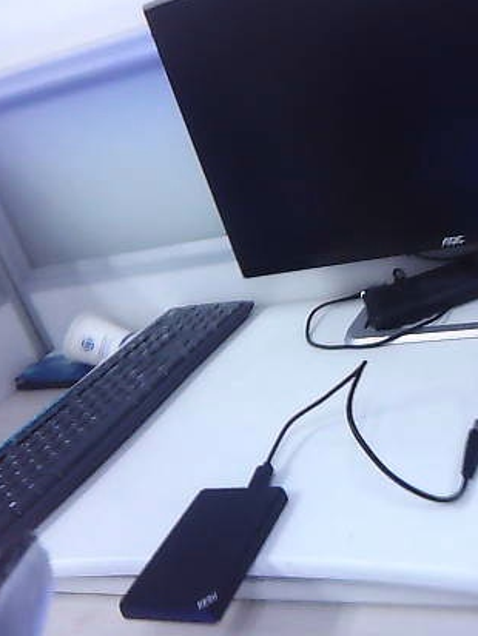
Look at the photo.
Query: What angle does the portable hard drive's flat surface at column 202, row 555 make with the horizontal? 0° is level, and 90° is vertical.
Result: 0 deg
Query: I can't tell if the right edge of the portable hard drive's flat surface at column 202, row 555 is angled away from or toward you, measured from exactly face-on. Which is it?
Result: toward me
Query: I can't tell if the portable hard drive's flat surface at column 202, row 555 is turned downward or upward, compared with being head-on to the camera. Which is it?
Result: upward
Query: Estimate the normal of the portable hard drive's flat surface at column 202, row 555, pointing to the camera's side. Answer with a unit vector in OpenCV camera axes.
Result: (-0.34, -0.87, -0.36)
